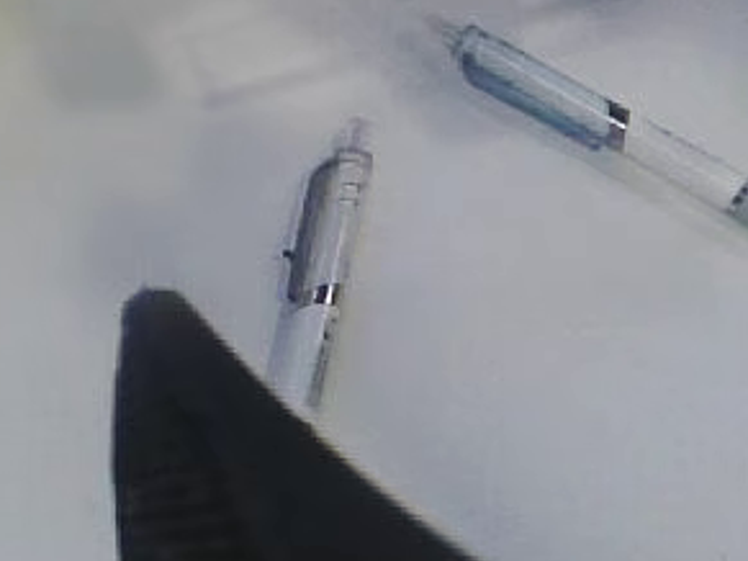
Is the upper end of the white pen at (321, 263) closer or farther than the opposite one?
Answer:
Farther
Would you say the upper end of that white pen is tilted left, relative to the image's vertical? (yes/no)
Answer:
No
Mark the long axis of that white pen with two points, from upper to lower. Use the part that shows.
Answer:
(357, 118) and (284, 410)
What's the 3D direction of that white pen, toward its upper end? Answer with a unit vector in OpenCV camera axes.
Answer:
[0.23, -0.90, 0.38]
